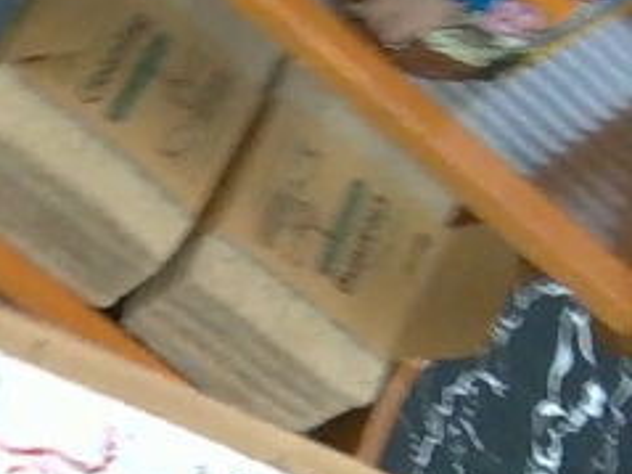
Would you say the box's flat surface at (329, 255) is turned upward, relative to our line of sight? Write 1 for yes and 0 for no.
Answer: 1
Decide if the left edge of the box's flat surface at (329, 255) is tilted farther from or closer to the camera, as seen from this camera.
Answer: Closer.
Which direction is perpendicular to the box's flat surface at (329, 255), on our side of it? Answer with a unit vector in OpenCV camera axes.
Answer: [0.65, -0.38, -0.65]
